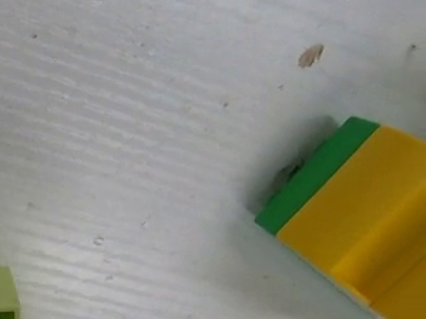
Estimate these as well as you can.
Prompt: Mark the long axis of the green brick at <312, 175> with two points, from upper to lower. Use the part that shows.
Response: <367, 117> and <264, 227>

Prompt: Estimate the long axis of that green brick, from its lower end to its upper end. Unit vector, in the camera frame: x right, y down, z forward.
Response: x=0.62, y=-0.78, z=0.09

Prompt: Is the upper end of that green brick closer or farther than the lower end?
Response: farther

